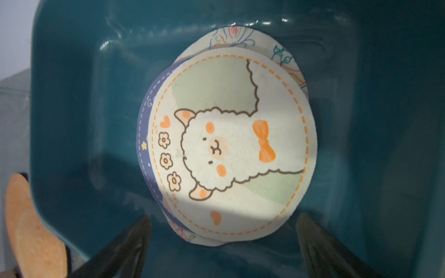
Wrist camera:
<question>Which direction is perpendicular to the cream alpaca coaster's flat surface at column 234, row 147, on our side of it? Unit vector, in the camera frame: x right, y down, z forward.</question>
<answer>x=-0.38, y=0.04, z=-0.92</answer>
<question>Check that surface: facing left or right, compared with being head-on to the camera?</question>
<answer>left</answer>
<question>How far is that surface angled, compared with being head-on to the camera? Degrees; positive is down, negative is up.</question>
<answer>5</answer>
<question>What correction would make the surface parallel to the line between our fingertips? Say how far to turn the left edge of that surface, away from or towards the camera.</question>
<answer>turn it towards the camera by 22°</answer>
